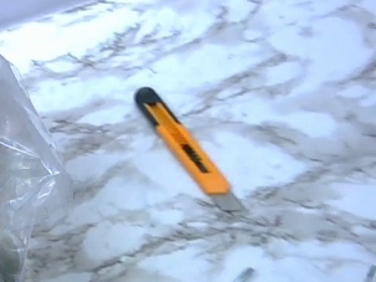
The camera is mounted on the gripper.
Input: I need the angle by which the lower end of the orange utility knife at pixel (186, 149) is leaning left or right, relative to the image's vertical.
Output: 39 degrees right
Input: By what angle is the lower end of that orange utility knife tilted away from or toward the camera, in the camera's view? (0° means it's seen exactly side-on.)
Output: 26 degrees toward
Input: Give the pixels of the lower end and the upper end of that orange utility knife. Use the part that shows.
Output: (237, 212) and (138, 89)
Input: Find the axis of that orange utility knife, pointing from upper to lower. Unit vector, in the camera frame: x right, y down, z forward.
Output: [0.55, 0.71, -0.44]
